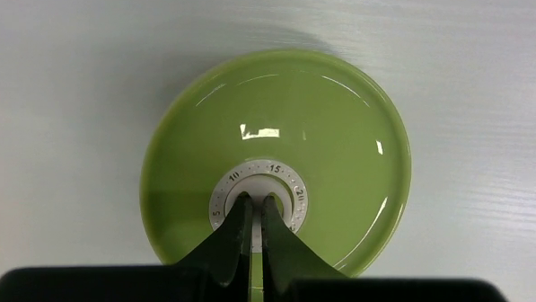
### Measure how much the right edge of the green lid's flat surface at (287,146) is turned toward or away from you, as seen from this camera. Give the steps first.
Normal (right, down, forward): x=0.14, y=0.24, z=-0.96
Result: 12° away

